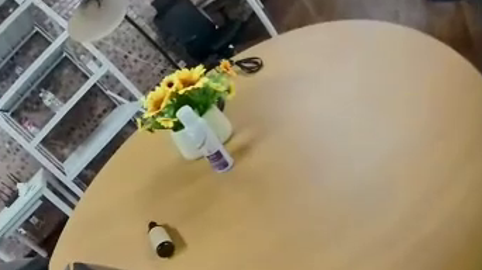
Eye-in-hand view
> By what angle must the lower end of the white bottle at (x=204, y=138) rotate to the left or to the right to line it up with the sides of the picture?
Turn it left by 38°.
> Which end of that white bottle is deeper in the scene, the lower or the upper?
Lower.
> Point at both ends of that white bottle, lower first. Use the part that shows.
(x=227, y=170) and (x=179, y=108)
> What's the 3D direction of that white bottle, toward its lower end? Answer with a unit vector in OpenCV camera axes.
[0.49, 0.72, 0.49]
